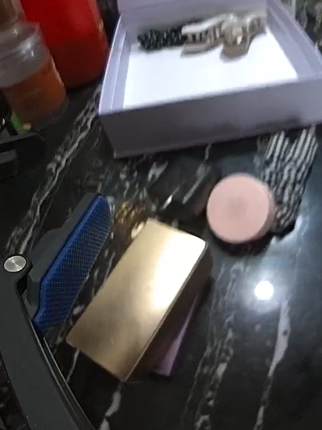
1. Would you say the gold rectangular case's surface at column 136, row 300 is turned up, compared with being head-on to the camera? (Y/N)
Y
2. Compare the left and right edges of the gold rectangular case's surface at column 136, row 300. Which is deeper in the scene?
left
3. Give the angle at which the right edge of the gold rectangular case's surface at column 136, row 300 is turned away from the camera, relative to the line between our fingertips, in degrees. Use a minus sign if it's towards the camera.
-4
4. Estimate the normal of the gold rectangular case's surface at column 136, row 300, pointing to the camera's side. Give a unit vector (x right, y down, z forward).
x=-0.21, y=-0.48, z=-0.85
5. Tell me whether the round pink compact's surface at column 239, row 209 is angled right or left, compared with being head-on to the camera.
left
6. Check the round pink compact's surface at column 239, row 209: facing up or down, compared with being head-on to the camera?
up
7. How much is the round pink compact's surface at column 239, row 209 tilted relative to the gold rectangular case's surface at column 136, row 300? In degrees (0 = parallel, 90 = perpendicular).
28°
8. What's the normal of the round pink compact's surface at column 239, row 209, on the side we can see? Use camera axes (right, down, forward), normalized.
x=-0.58, y=-0.19, z=-0.79
